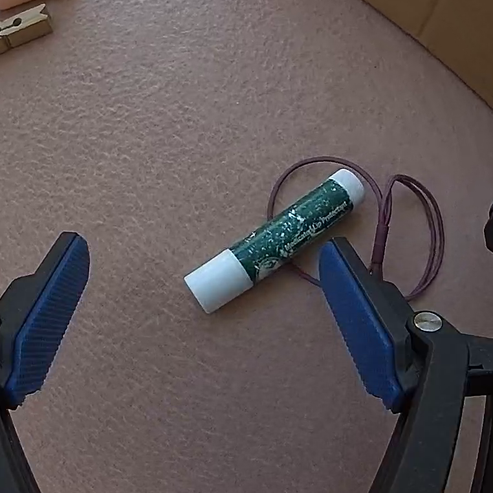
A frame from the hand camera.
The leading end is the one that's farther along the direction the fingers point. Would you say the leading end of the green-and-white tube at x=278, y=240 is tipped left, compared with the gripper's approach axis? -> No.
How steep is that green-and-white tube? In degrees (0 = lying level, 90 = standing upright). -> 1 degree.
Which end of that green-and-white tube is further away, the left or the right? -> The right end.
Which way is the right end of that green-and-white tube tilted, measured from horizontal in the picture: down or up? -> Up.
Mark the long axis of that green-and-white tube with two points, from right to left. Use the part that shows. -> x=359, y=178 and x=195, y=297
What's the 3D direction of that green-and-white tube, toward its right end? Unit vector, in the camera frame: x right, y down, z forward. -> x=0.81, y=-0.56, z=0.17
